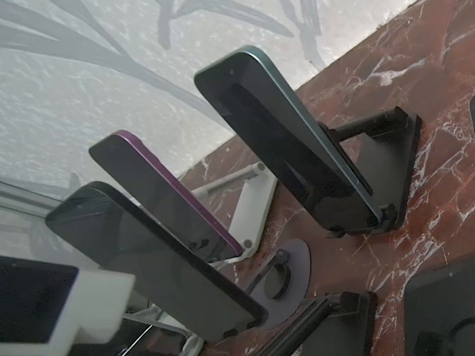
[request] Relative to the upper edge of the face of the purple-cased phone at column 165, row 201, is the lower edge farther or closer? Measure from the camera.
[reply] farther
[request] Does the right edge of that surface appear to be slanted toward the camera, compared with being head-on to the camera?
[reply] yes
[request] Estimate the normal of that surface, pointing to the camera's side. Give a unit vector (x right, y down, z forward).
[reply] [-0.61, 0.57, -0.55]
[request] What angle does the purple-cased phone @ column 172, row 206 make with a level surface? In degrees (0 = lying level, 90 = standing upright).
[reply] 63°
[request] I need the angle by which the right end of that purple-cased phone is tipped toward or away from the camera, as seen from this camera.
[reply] 7° away
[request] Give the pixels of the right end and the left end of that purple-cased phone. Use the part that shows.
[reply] column 231, row 262 and column 103, row 138
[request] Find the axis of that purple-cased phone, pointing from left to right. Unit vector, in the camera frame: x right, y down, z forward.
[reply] [0.60, 0.79, 0.14]
